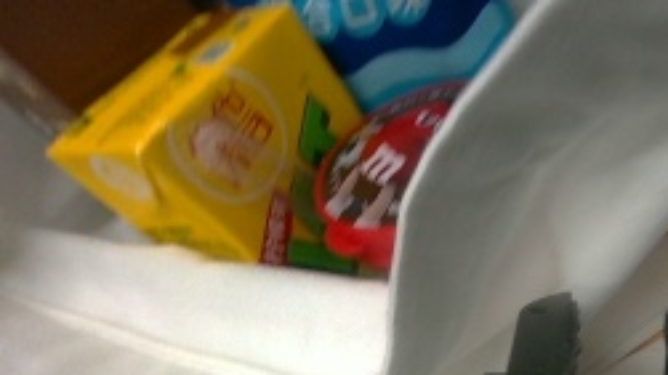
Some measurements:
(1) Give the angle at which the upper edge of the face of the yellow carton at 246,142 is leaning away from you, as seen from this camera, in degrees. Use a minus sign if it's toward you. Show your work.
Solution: Normal (right, down, forward): x=0.63, y=-0.04, z=-0.78
Result: 6
